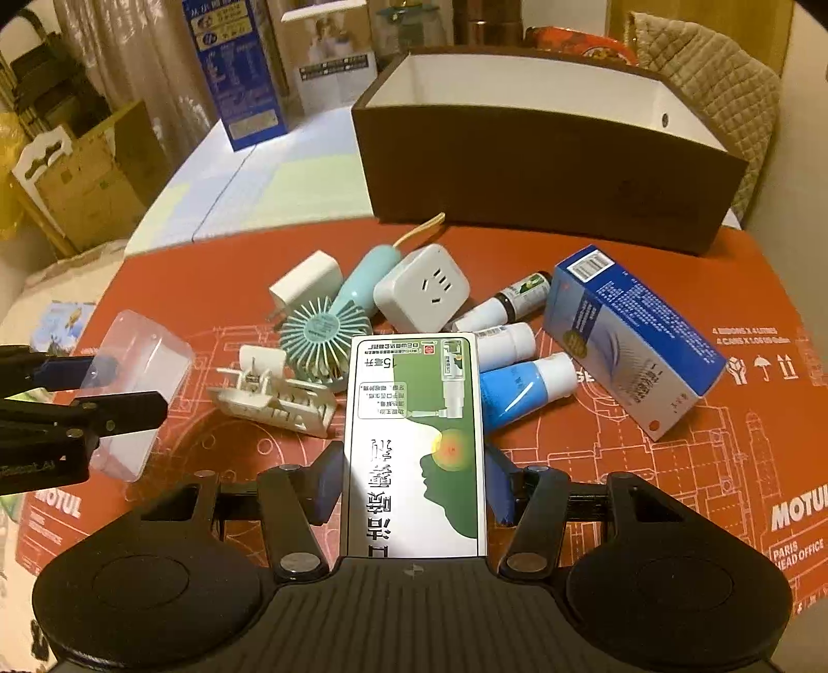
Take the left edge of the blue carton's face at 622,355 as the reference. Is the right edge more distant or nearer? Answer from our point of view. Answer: nearer
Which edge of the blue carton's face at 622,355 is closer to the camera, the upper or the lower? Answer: upper
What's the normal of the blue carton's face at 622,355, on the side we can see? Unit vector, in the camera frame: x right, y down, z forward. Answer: (-0.83, 0.49, -0.26)
